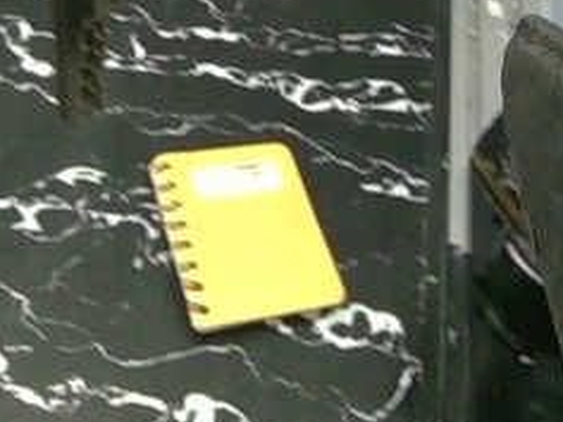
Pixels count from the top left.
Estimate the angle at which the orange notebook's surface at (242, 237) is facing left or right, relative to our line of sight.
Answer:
right by 10 deg
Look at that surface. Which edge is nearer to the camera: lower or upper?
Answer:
the lower edge
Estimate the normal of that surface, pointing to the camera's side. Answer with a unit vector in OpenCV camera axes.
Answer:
x=0.17, y=-0.59, z=-0.79
